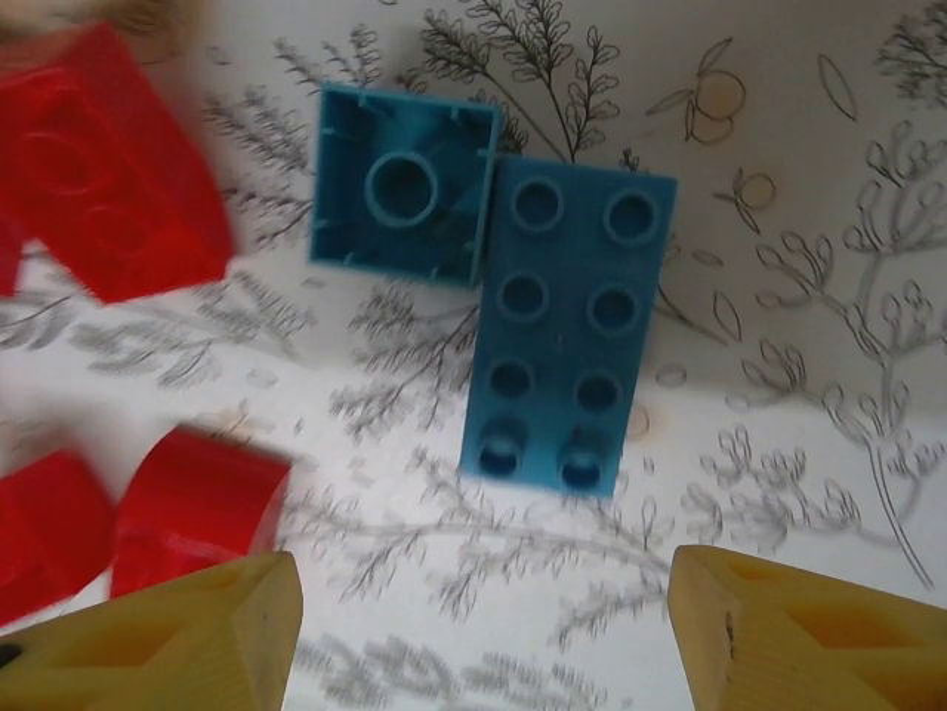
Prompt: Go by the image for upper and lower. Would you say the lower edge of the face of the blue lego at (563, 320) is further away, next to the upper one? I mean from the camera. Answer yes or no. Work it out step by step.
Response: Normal (right, down, forward): [-0.10, 0.29, -0.95]
Result: yes

